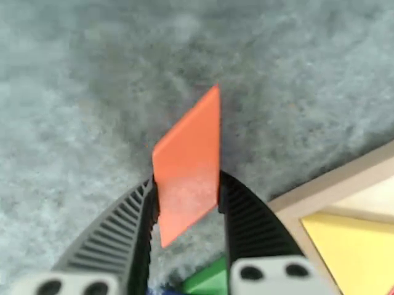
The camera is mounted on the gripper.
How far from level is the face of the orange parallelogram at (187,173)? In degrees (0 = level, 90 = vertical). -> 4°.
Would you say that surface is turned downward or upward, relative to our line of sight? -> Downward.
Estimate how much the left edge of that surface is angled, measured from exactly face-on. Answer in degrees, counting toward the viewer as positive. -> -5
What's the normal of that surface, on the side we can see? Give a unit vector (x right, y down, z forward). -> [-0.04, 0.44, -0.90]
